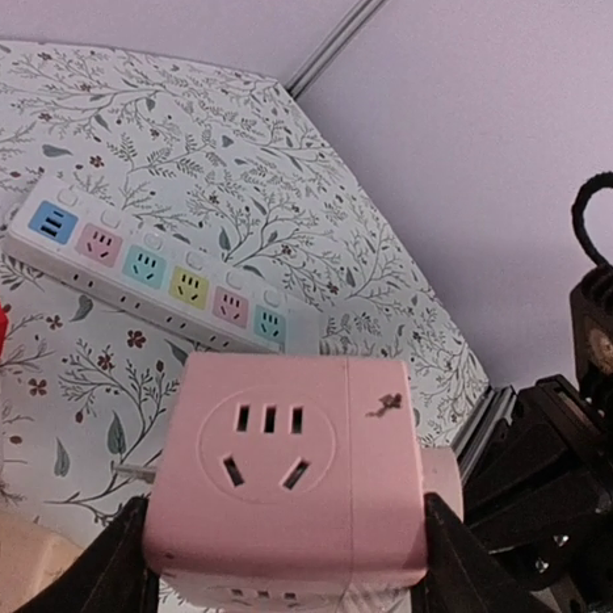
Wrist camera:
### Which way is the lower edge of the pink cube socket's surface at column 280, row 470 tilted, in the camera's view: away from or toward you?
Toward me

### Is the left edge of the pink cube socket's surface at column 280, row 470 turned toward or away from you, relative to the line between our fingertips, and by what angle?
0°

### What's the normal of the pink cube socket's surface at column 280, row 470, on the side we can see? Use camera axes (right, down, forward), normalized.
[0.03, -0.67, -0.74]

